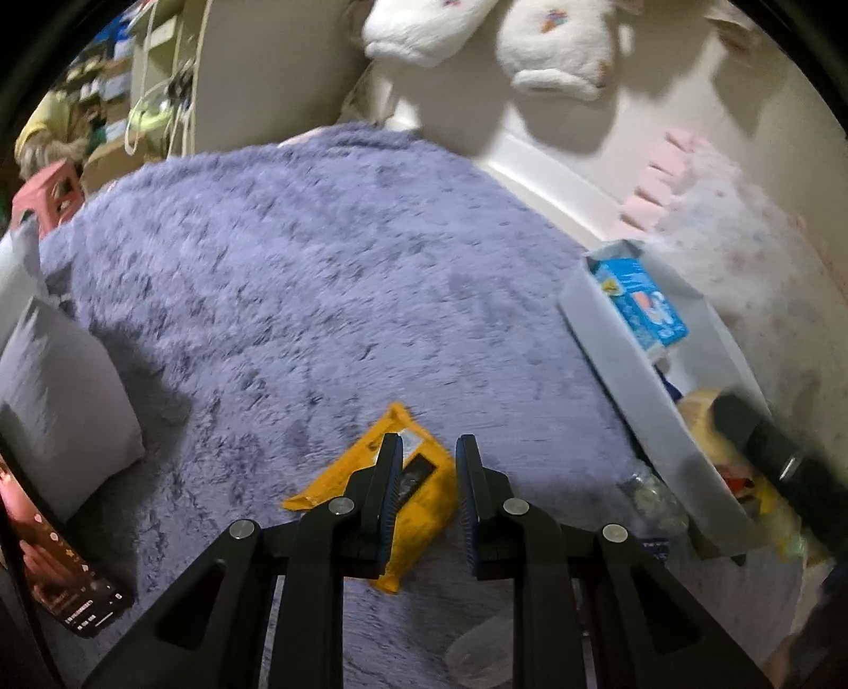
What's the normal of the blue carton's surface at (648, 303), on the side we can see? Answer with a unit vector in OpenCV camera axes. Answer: (0.09, -0.52, -0.85)
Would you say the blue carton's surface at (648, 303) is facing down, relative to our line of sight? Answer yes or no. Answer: No.
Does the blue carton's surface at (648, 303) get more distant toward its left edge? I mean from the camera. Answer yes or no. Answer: No.
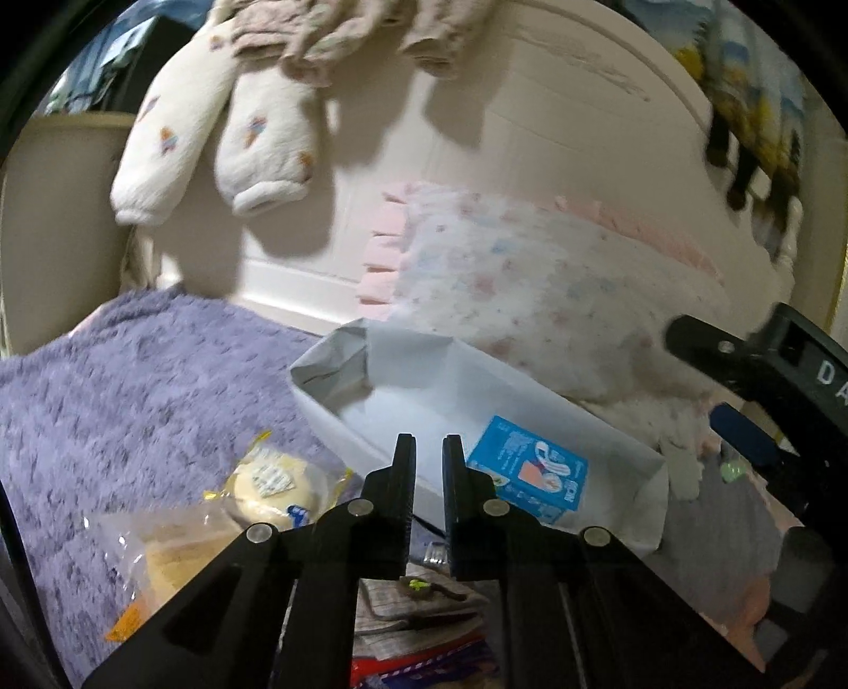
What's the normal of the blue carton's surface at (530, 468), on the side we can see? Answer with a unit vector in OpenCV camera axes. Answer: (0.16, -0.81, -0.56)
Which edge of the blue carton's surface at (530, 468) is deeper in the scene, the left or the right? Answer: Right.
